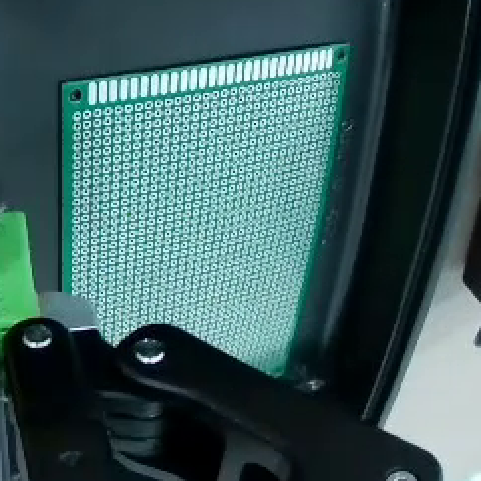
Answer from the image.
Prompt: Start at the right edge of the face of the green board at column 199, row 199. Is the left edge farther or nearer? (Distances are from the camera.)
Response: nearer

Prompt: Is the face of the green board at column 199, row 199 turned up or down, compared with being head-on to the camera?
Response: down

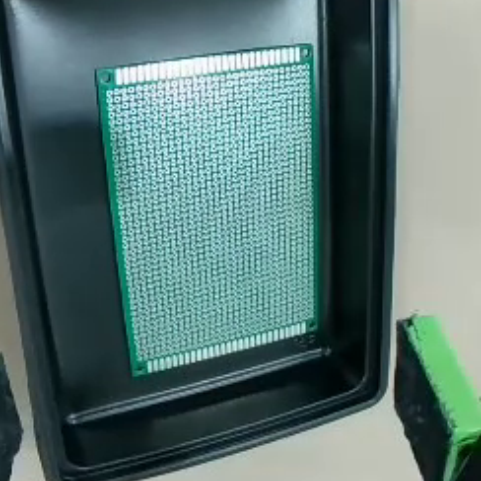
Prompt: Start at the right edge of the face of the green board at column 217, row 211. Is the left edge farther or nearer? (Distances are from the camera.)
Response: nearer

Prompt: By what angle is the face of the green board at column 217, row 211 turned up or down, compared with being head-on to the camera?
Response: 22° down

